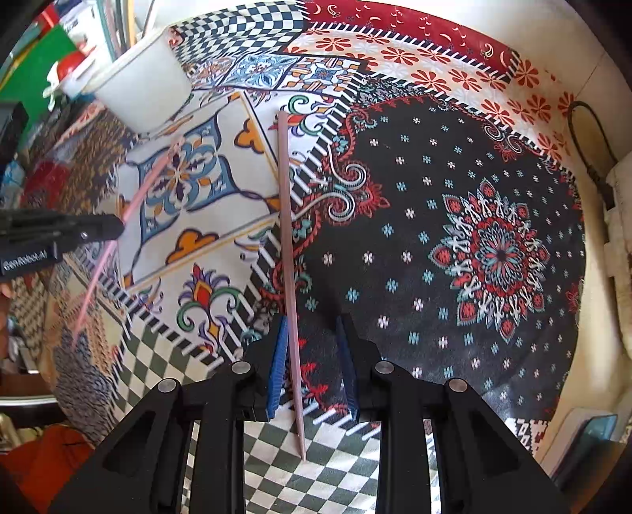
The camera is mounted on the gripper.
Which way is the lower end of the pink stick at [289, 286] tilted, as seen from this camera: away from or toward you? toward me
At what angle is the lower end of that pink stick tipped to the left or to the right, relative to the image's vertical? to the right by 4°
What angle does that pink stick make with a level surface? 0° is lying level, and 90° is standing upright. 0°
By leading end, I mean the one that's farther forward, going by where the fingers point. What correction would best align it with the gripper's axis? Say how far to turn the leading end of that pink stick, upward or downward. turn it downward by 61°
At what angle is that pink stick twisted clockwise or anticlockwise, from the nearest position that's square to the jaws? anticlockwise by 5°
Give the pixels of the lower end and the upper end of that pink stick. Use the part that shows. [304, 460] and [282, 110]
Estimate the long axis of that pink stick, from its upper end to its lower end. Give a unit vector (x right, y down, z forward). (0.08, 0.96, -0.26)
